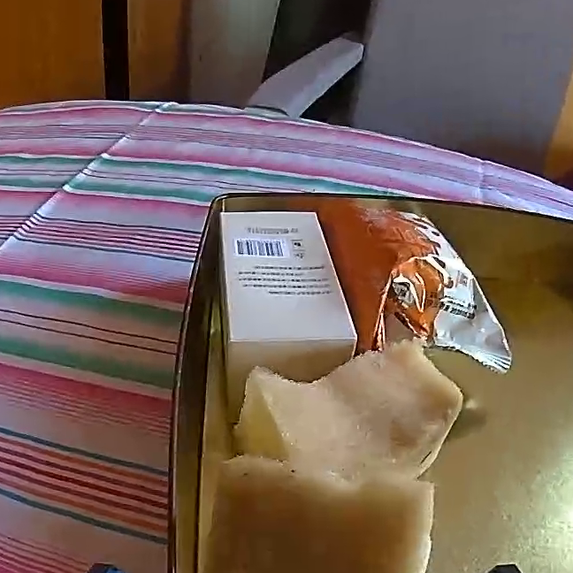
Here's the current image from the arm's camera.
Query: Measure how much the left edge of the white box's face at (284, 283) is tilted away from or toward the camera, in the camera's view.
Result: 7° toward
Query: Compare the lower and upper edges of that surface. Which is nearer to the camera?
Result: lower
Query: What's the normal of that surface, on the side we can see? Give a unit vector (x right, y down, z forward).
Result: (0.08, -0.79, -0.61)
